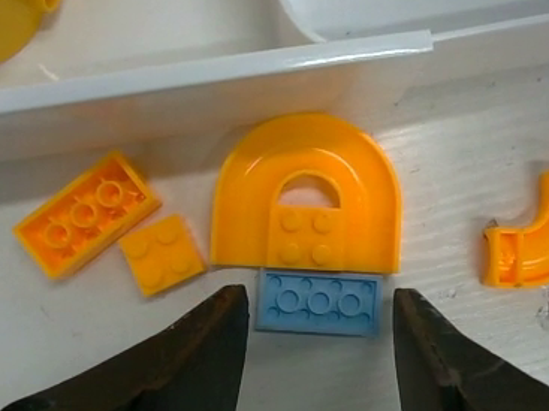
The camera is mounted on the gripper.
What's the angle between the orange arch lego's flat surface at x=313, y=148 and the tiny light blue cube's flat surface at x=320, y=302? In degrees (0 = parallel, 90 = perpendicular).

4°

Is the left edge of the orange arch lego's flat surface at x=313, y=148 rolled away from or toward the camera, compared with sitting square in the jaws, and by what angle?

toward the camera by 6°

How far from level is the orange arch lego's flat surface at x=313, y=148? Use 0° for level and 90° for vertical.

1°

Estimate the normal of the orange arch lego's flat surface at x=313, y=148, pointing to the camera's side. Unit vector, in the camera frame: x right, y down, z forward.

[-0.03, -0.04, -1.00]

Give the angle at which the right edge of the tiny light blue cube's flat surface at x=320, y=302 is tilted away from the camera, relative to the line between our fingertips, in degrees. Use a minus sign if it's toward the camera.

4

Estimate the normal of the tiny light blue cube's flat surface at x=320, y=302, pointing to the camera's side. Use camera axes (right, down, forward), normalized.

[-0.06, 0.02, -1.00]

